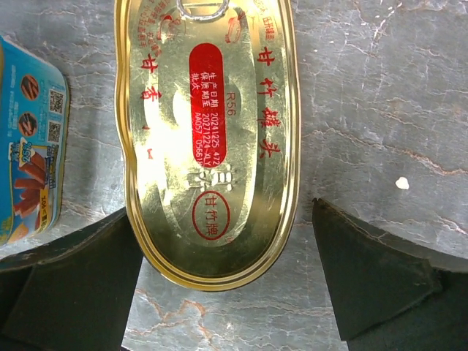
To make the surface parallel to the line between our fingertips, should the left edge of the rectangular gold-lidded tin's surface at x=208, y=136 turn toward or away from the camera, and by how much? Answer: turn it toward the camera by 1 degree
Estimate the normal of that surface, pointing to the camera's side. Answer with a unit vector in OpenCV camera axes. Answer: (-0.01, 0.02, -1.00)
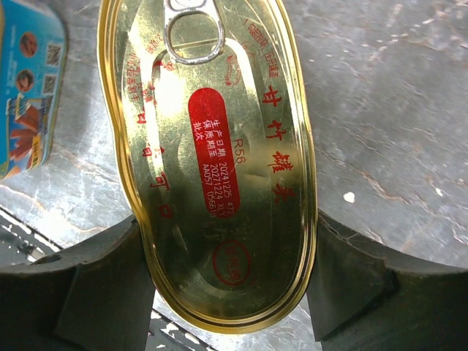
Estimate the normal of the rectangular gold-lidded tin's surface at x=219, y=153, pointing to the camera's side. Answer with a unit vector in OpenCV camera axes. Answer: (-0.05, 0.18, -0.98)
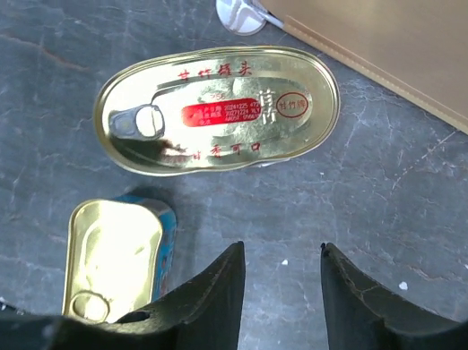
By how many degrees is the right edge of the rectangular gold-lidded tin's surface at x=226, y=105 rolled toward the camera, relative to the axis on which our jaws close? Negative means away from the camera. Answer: -4
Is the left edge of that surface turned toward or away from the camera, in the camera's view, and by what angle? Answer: away from the camera by 5 degrees
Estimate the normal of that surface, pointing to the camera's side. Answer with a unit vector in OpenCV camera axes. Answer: (-0.07, 0.05, -1.00)
